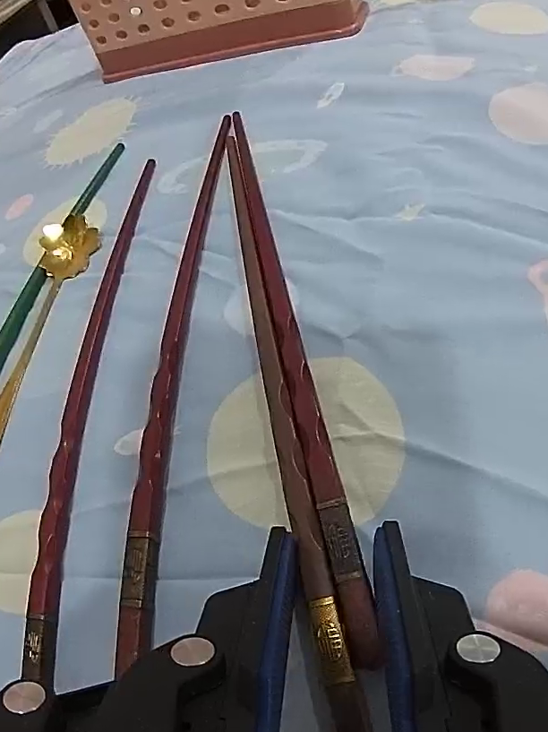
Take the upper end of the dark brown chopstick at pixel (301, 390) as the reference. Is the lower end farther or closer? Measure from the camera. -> closer
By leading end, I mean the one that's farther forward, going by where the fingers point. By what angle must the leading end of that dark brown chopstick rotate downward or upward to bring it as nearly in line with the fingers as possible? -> turn it down by 42 degrees
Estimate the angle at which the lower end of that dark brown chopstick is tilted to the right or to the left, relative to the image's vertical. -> right by 14 degrees
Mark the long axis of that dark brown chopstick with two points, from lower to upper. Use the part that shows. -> (374, 667) and (234, 112)
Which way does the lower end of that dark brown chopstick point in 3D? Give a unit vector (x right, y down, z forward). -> x=0.17, y=0.77, z=-0.61
